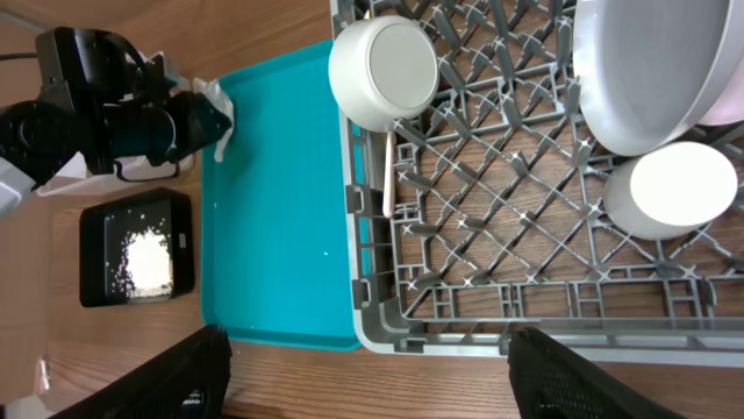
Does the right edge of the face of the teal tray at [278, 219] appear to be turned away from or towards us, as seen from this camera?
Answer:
towards us
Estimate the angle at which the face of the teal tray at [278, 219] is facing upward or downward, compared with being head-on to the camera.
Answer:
4° upward
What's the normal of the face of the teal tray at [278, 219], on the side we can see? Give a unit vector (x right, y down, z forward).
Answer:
(-0.45, -0.07, -0.89)
